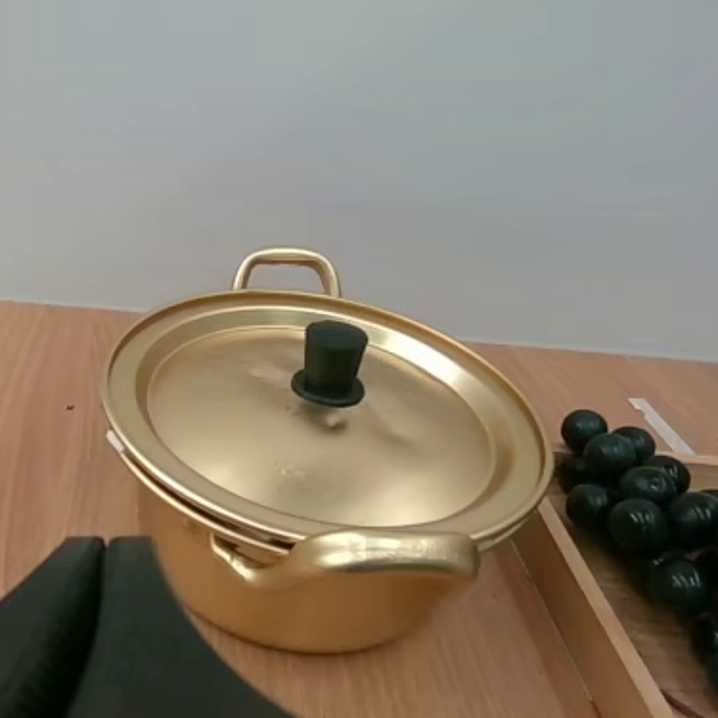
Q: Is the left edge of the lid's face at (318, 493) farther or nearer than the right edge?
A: Nearer
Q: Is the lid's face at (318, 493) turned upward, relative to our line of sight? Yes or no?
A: Yes
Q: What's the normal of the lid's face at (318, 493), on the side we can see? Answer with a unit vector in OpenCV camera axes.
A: x=0.21, y=-0.87, z=-0.45
